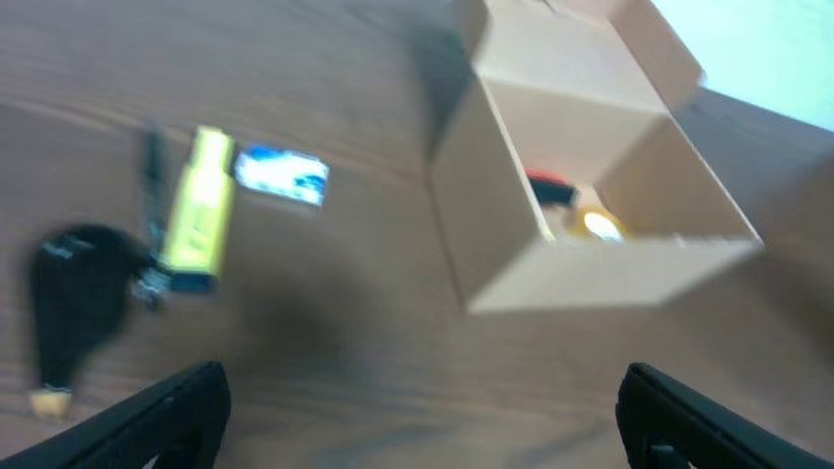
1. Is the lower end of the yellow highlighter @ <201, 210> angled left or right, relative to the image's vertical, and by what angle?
10 degrees left.
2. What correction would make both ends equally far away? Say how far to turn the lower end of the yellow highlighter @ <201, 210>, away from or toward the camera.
Turn it 35 degrees away from the camera.
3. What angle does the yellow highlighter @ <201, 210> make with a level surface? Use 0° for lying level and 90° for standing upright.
1 degree.
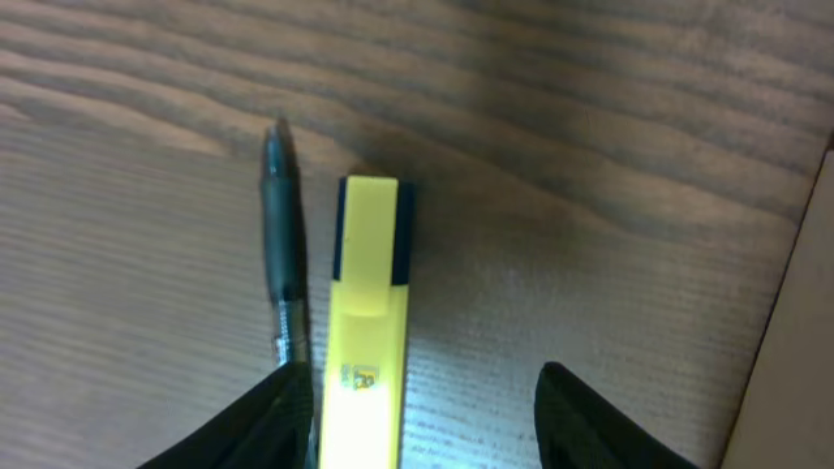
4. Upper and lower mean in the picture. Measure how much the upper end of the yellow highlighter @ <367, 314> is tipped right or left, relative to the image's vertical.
3 degrees right.
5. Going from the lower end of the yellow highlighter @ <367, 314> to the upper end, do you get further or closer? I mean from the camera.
Closer.
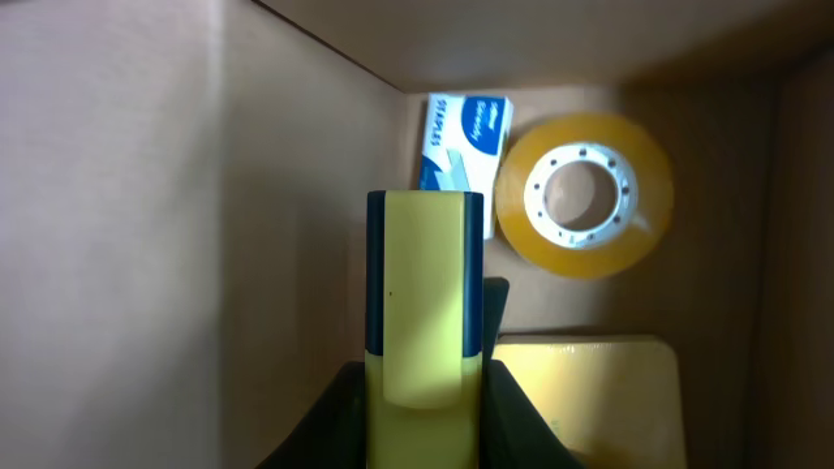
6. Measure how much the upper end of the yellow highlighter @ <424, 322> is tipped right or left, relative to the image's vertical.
0 degrees.
